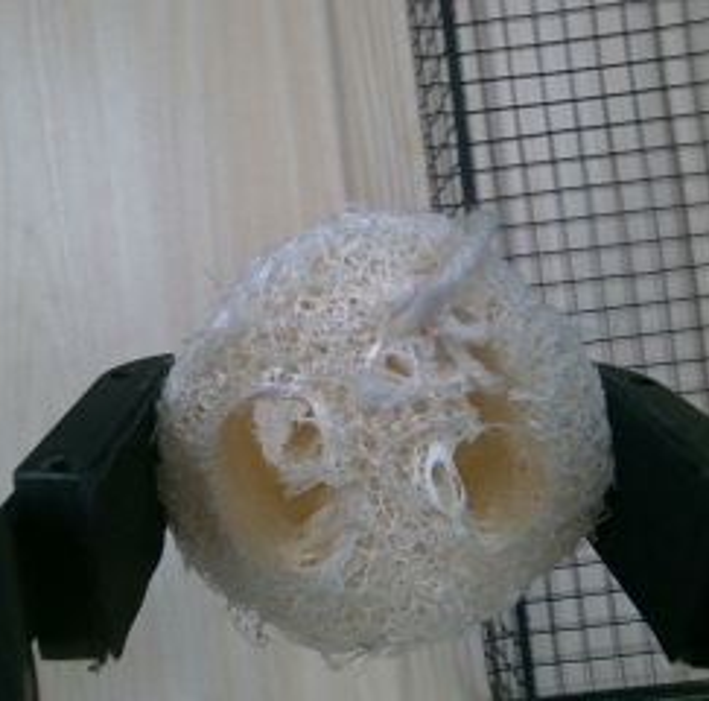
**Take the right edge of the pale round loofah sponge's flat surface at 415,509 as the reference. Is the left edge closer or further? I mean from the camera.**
closer

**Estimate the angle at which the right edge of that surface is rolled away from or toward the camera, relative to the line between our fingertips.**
0°

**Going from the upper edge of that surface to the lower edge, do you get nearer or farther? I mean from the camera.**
farther

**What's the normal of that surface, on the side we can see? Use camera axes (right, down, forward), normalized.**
(0.07, 0.18, -0.98)

